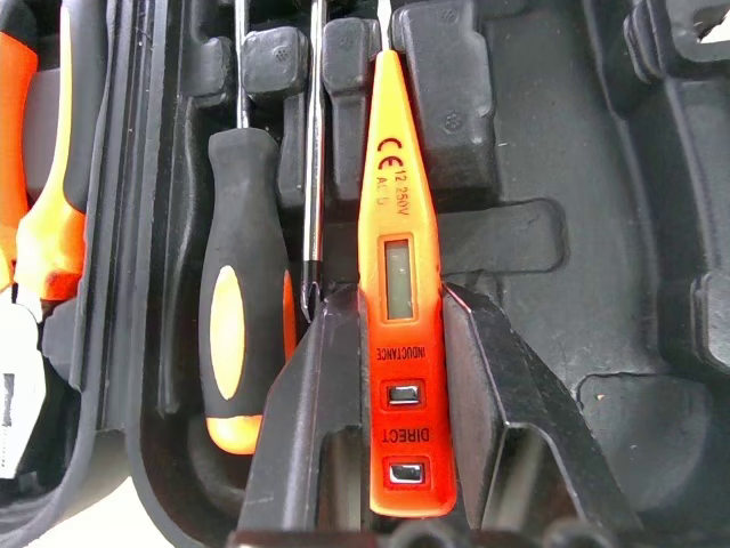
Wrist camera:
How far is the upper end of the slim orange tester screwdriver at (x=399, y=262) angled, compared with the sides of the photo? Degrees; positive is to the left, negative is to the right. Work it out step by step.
Ends: upper (x=382, y=0); lower (x=415, y=517)
Result: 4
